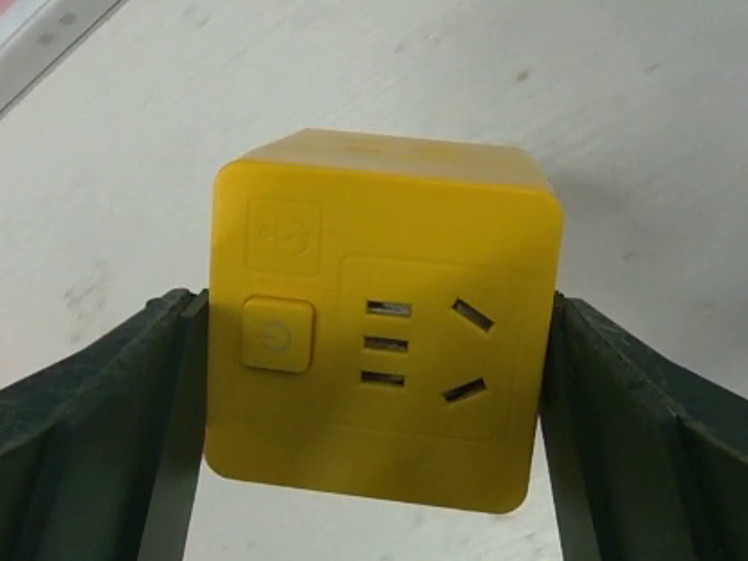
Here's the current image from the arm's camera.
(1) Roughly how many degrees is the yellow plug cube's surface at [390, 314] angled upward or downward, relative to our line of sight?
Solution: down by 18 degrees
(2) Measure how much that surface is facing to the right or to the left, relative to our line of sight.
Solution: left by 7 degrees
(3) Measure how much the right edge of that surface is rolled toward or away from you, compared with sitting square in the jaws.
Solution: toward by 7 degrees
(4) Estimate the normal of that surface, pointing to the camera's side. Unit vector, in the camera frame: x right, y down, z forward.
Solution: x=-0.13, y=0.27, z=-0.95
